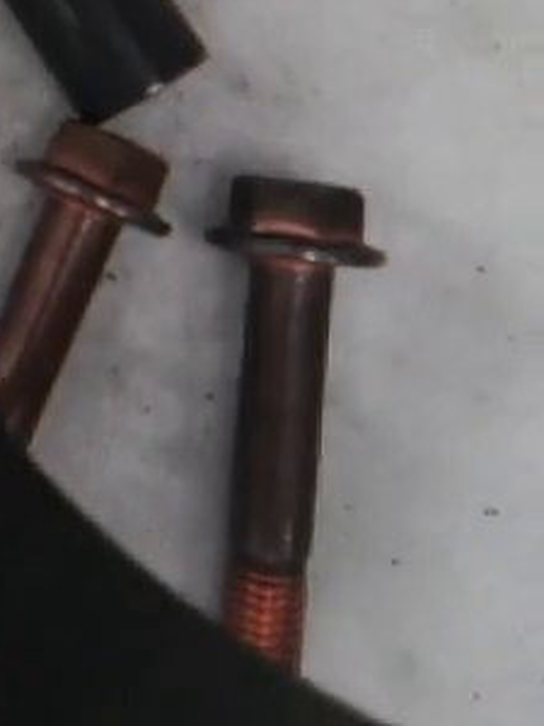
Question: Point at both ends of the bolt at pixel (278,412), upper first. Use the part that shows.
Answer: (292,180) and (263,663)

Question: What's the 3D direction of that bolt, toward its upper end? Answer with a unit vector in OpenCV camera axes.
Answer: (0.10, -0.98, -0.19)

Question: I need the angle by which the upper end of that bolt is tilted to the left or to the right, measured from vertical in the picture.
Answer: To the right by 3 degrees.

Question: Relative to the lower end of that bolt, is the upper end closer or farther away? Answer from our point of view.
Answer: Closer.

